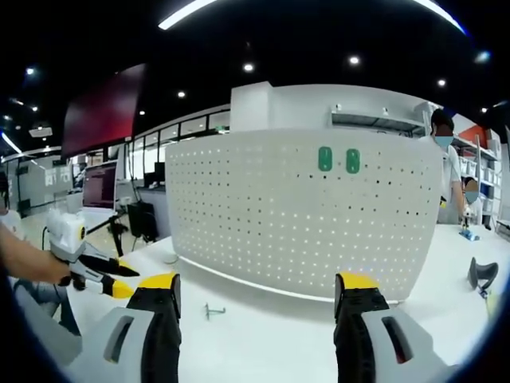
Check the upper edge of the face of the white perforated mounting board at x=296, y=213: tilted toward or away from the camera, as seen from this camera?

toward

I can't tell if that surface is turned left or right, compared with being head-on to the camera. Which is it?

left

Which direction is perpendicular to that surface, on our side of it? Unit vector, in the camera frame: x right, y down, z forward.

x=-0.42, y=0.13, z=-0.90

